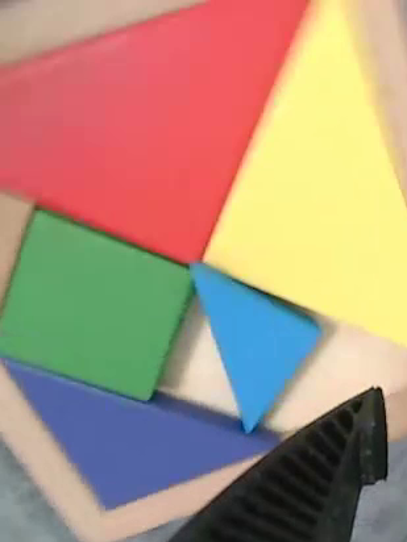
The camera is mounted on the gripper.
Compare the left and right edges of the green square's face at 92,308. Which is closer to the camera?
The right edge
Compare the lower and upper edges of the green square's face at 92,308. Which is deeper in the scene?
The lower edge
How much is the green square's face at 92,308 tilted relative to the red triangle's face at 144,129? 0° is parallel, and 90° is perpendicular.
1°
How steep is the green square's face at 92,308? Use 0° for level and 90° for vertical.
1°
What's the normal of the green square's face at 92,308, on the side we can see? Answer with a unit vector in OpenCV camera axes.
[-0.14, 0.29, -0.95]
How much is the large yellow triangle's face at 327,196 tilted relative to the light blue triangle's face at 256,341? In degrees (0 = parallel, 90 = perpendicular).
2°
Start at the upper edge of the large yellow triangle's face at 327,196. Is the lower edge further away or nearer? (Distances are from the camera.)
Further away
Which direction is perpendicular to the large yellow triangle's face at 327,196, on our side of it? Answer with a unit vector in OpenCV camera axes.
[-0.12, 0.29, -0.95]
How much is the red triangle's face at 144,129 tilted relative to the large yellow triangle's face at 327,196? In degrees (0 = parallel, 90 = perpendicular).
2°
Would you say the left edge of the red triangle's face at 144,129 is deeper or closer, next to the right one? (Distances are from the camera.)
Deeper
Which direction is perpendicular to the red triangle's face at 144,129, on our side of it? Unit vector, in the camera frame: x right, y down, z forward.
[-0.15, 0.29, -0.95]
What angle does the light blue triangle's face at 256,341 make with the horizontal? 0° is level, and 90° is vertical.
1°
